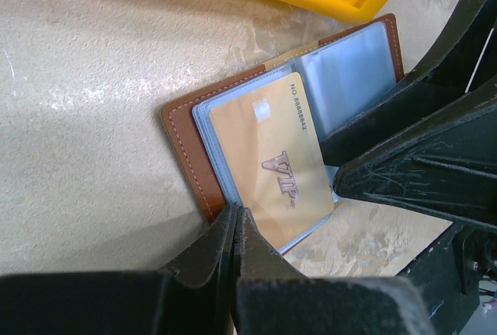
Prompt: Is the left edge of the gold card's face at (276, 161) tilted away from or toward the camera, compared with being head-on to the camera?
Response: toward

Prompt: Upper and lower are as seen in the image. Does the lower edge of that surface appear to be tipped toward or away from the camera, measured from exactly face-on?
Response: away

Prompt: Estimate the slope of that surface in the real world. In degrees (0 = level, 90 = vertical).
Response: 7°

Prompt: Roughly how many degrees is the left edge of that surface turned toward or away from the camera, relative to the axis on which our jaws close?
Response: 29° toward

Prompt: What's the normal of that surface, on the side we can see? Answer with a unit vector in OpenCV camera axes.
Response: x=0.48, y=0.17, z=-0.86

